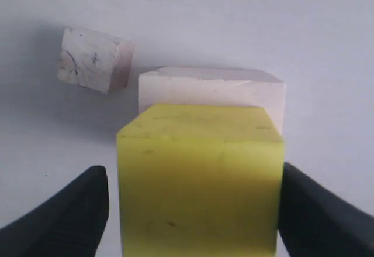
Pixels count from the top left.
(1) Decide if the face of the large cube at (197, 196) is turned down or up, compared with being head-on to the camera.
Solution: down
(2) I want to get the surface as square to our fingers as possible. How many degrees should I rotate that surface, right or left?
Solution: turn it 8 deg right
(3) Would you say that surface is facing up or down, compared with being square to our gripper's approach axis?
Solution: up
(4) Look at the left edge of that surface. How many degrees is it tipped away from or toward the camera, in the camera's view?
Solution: 6 deg away
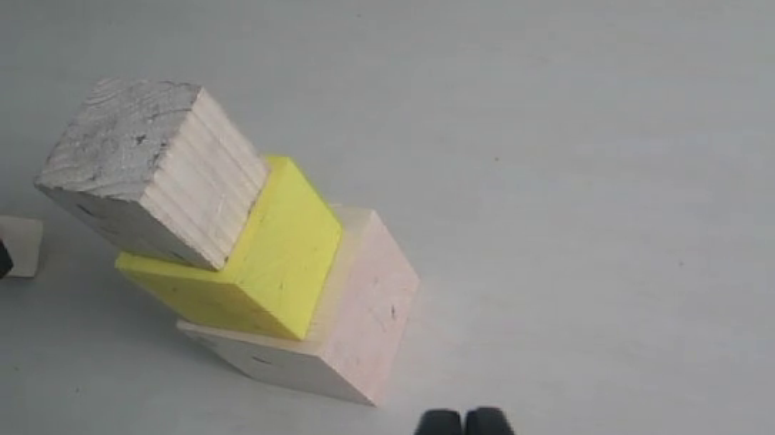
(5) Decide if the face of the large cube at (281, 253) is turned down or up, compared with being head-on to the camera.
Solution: down
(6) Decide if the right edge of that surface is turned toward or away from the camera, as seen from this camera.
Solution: away
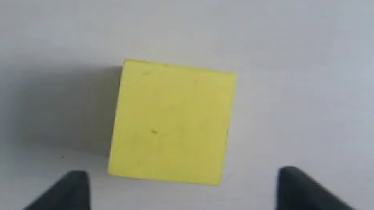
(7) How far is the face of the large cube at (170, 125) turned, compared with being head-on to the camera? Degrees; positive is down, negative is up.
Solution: 5
